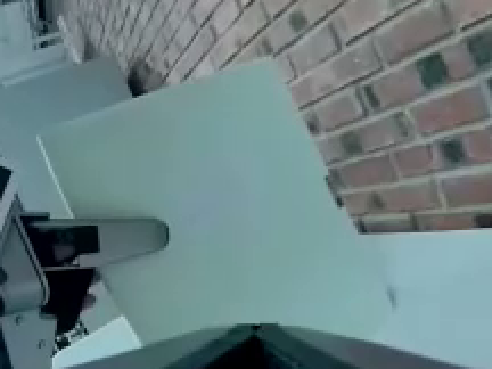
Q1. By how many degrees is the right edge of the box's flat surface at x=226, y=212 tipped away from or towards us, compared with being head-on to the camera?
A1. away by 22°

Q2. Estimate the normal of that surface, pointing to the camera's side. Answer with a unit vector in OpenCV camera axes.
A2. (0.43, -0.08, -0.90)

